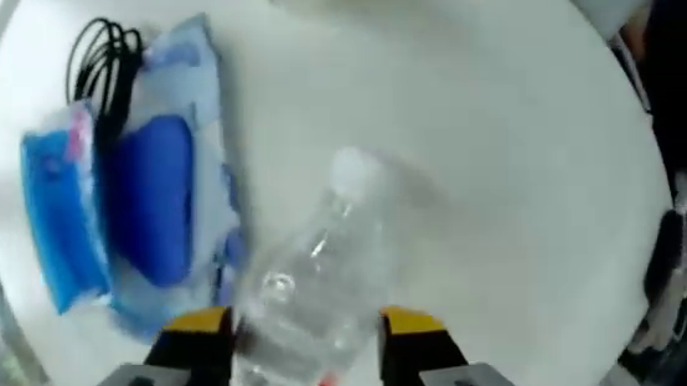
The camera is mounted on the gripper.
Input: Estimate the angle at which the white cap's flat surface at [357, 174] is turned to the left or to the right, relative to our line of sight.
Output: 0 degrees
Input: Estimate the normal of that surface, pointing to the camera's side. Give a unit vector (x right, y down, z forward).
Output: x=-0.05, y=0.03, z=-1.00
